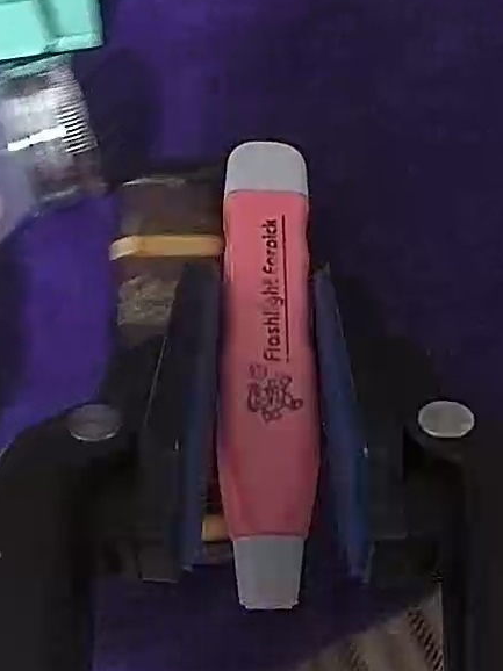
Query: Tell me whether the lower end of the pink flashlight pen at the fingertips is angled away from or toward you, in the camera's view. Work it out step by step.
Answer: Ends: lower x=270, y=609; upper x=266, y=142
Axis, upper to lower (right, down, forward): [0.00, 0.98, -0.22]
Result: toward me
